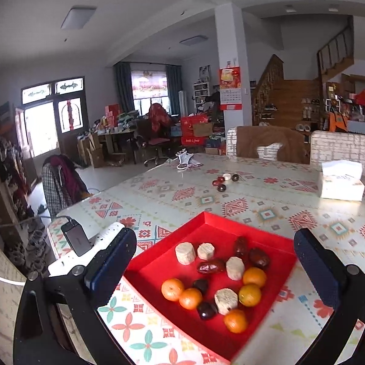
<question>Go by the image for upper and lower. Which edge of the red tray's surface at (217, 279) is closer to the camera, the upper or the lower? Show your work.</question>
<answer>Normal (right, down, forward): (-0.14, -0.91, -0.38)
Result: lower</answer>
